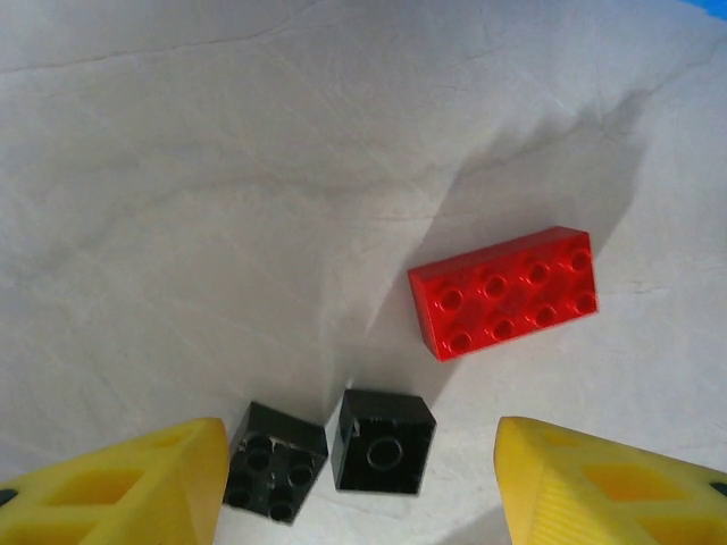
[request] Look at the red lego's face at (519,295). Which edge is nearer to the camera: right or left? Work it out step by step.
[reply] Normal (right, down, forward): [0.14, 0.15, -0.98]
Result: Left
